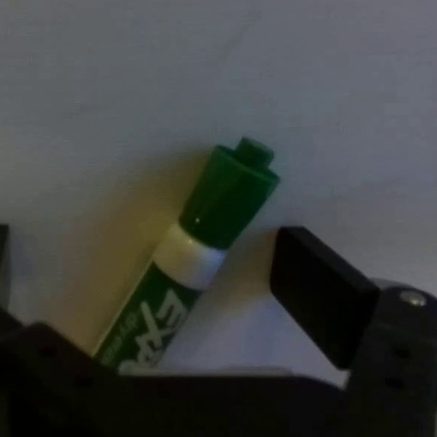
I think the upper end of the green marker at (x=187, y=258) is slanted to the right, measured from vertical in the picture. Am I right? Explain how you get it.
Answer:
Ends: upper (x=258, y=141); lower (x=116, y=374)
Result: Yes.
